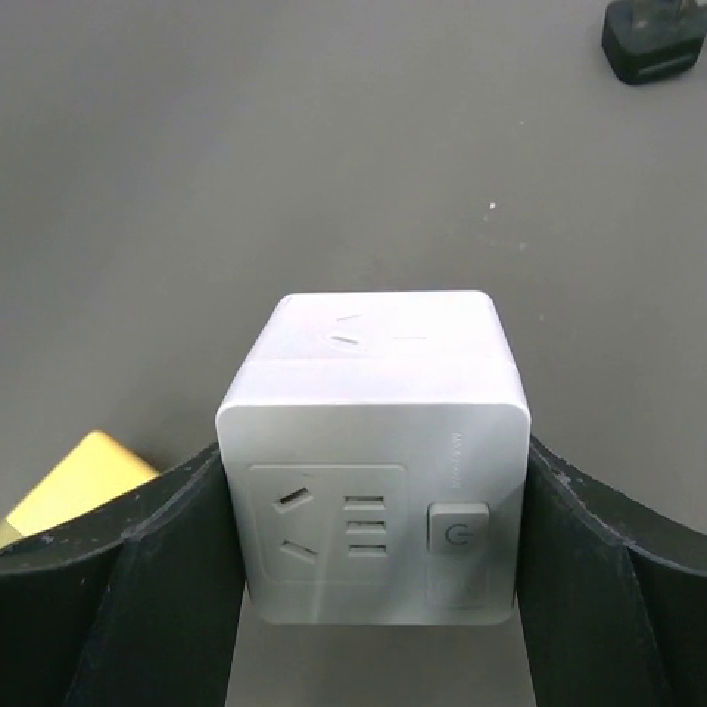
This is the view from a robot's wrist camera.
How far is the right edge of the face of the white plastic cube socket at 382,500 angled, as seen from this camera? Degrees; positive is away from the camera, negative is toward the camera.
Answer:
-5
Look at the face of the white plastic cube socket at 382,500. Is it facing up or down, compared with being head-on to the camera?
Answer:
down
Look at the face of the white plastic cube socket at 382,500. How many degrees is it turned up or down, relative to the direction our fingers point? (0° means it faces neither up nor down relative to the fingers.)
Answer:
up by 27 deg
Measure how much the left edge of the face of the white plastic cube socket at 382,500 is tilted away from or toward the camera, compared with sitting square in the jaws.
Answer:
away from the camera by 3 deg
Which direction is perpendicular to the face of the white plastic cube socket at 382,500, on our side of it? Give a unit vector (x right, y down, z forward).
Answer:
x=-0.11, y=0.38, z=-0.92
